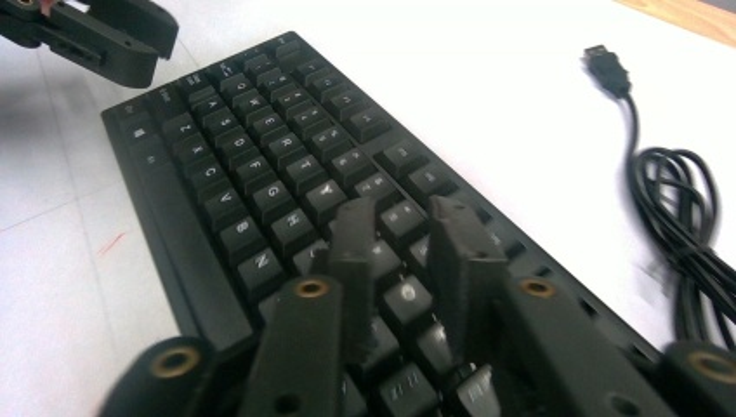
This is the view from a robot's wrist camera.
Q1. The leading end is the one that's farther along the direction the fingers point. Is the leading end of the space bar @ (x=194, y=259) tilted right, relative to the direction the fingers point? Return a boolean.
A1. false

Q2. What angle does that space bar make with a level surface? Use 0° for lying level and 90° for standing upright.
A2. 1 degree

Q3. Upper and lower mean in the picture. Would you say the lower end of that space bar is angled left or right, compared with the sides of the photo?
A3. right

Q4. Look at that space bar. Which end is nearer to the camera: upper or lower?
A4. lower

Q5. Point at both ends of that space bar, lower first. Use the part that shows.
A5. (x=233, y=347) and (x=154, y=169)

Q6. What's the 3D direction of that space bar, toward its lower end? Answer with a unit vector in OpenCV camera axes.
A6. [0.56, 0.65, -0.51]

